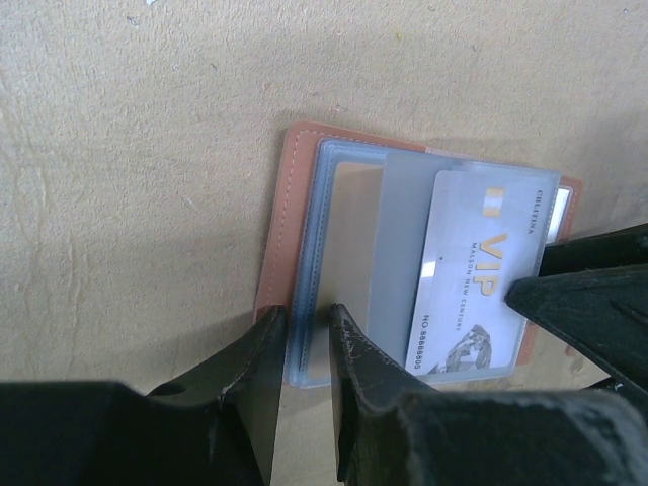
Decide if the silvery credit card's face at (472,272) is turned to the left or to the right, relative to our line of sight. to the right
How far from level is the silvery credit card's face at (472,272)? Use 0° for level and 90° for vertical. 5 deg
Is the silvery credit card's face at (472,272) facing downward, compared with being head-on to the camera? yes
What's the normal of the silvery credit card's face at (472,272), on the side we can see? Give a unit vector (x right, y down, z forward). [0.32, 0.26, -0.91]
